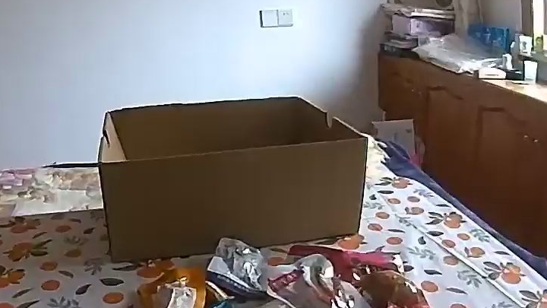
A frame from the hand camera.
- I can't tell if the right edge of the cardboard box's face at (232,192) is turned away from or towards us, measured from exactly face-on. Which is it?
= Away from us
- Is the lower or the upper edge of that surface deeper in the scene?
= The lower edge
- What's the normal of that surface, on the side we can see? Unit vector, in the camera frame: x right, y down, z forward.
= [0.30, 0.36, -0.88]
